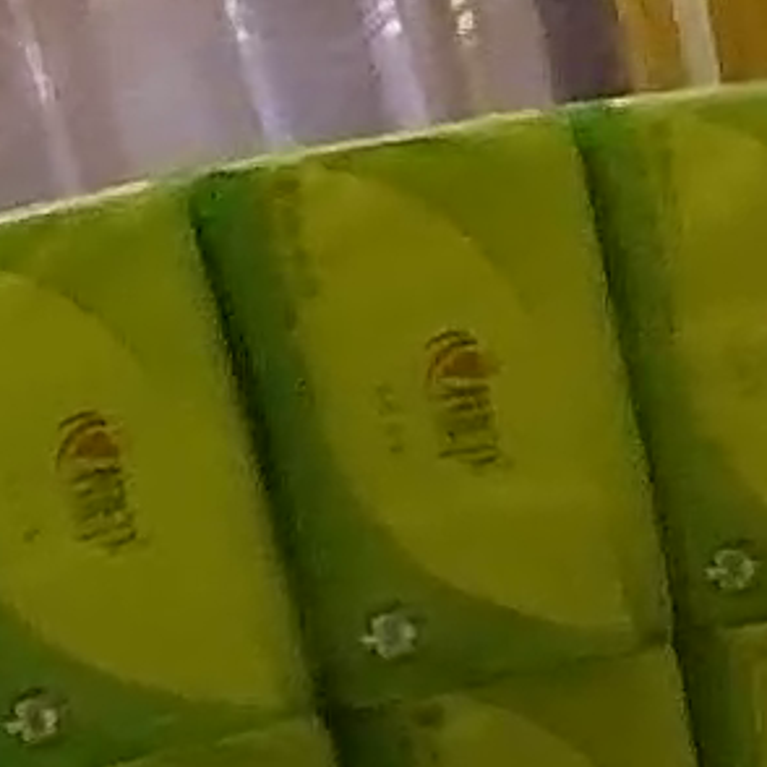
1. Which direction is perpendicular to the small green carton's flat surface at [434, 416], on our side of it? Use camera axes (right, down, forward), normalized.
[0.13, 0.06, -0.99]
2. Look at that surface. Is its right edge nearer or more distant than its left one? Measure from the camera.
More distant.
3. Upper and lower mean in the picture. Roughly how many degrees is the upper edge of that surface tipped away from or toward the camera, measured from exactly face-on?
Toward by 4°.
